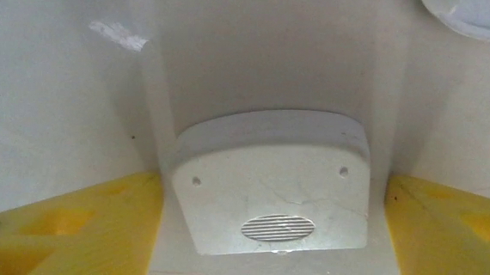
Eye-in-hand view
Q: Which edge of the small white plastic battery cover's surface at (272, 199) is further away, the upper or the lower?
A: Lower.
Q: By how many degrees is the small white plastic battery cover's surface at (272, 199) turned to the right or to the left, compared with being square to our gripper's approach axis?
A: 0°.
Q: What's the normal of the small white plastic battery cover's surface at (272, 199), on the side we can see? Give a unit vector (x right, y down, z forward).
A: (-0.07, 0.59, -0.80)
